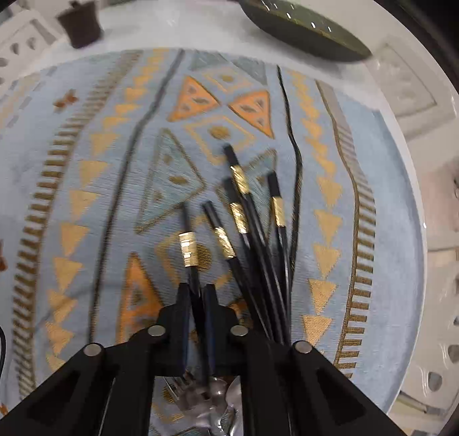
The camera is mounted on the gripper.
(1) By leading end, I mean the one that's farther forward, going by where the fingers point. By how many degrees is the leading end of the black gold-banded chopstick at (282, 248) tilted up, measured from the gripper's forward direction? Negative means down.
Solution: 64
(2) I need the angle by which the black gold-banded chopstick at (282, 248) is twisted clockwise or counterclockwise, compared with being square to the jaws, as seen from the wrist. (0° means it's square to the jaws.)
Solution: 3° counterclockwise
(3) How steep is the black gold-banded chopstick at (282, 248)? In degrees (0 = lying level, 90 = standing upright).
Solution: 2°
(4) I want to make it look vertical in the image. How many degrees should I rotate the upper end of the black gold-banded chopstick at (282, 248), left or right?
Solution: turn it 6° right
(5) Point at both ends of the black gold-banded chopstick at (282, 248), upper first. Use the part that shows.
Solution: (270, 171) and (286, 326)
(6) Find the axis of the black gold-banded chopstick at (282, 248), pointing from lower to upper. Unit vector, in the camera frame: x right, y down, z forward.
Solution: [-0.09, -0.96, 0.28]
